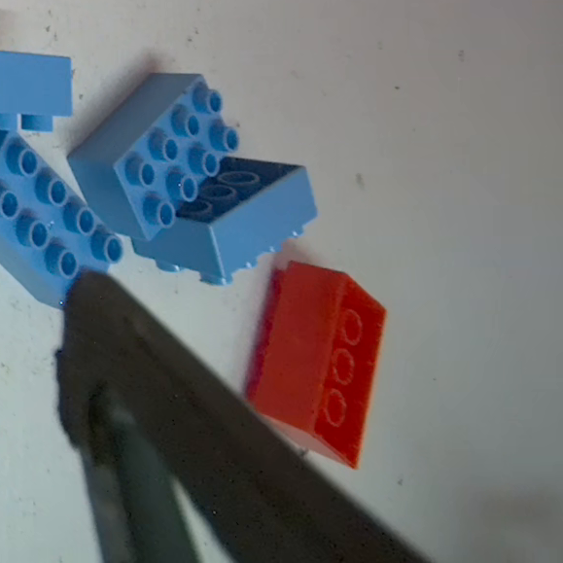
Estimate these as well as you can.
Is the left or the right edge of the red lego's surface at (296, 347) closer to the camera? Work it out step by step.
Normal (right, down, forward): x=-0.38, y=-0.36, z=-0.85
Result: right
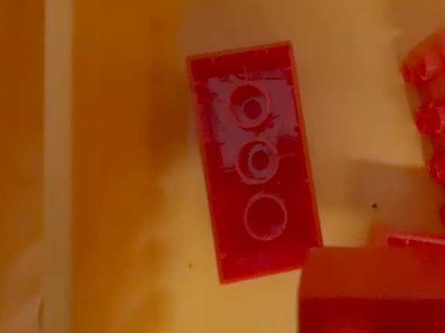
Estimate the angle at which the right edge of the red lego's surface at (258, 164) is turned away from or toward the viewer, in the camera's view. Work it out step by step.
Normal (right, down, forward): x=-0.12, y=0.03, z=-0.99
Result: 3 degrees toward
